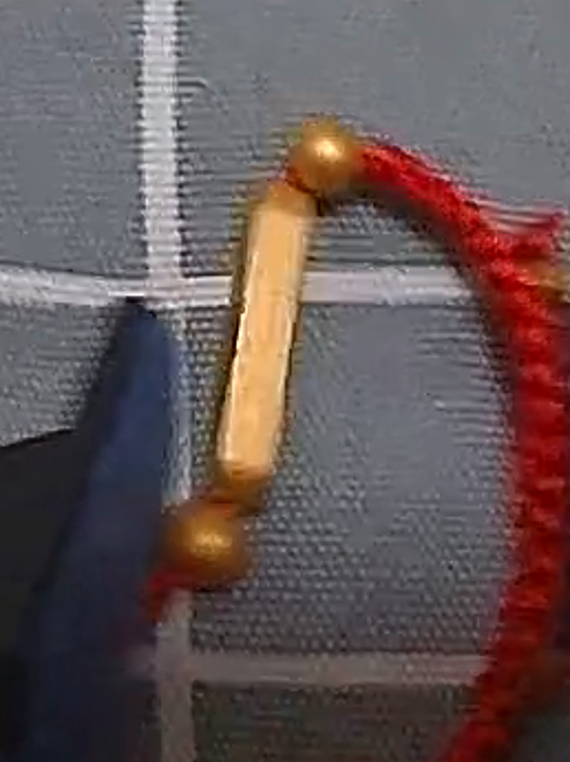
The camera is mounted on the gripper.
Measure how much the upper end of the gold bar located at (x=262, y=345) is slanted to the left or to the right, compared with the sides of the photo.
8 degrees right
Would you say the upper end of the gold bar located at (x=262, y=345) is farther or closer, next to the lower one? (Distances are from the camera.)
farther
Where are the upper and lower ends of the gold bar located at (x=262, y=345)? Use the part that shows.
(x=285, y=180) and (x=239, y=510)
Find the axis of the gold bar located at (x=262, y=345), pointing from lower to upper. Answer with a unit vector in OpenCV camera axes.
(0.13, -0.96, 0.27)
